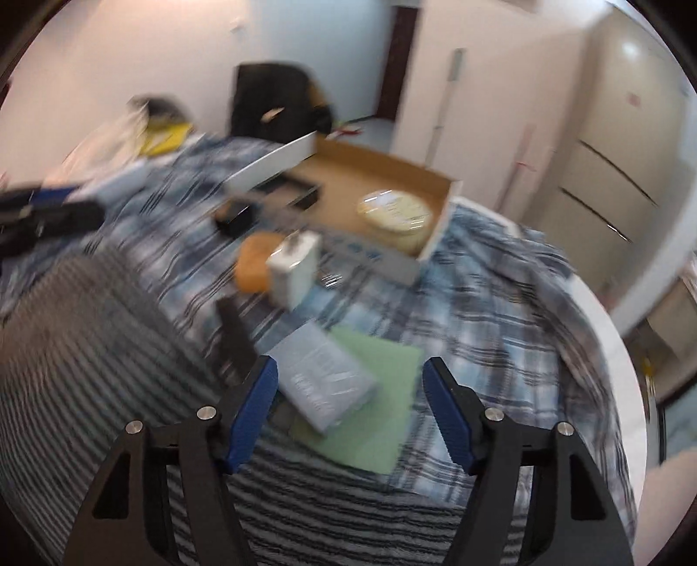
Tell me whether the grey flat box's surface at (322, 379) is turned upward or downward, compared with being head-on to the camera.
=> Up.
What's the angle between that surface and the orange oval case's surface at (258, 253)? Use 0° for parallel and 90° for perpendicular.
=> 6 degrees.
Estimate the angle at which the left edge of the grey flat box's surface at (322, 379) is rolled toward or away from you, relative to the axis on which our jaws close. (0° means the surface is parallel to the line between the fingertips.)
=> 1 degree away.
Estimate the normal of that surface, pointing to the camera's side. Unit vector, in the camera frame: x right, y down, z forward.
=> (-0.01, -0.65, -0.76)
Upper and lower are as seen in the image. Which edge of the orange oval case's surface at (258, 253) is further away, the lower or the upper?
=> Upper.
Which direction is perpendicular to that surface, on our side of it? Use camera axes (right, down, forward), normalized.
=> (0.09, -0.66, -0.75)
